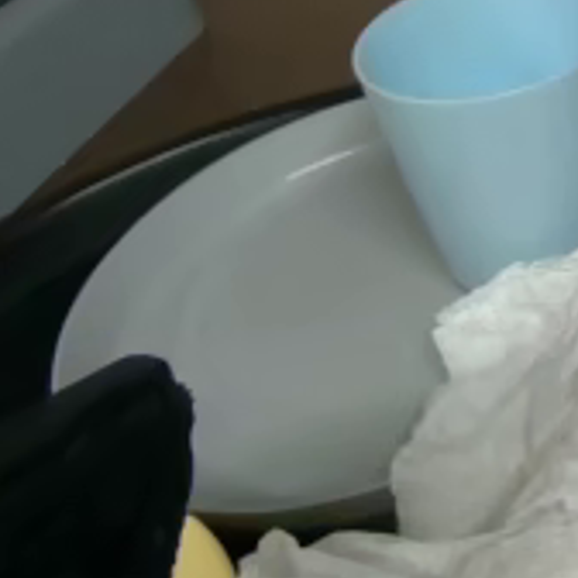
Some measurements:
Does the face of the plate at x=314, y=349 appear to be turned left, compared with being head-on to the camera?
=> Yes
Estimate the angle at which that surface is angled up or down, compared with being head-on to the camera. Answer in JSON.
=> {"direction": "up", "degrees": 47}
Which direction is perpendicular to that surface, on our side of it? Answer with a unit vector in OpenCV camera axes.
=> x=-0.33, y=-0.73, z=-0.60
